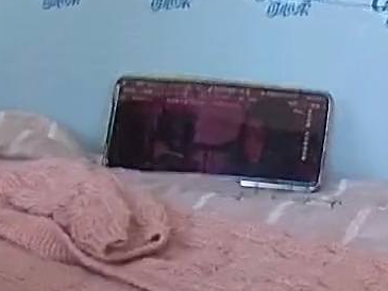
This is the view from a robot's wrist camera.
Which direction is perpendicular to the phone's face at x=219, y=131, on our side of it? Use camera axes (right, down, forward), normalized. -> [-0.14, -0.26, -0.96]
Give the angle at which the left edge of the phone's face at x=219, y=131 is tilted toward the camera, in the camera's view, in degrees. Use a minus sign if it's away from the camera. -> -7
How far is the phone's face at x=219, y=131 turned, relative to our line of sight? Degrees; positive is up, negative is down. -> 16
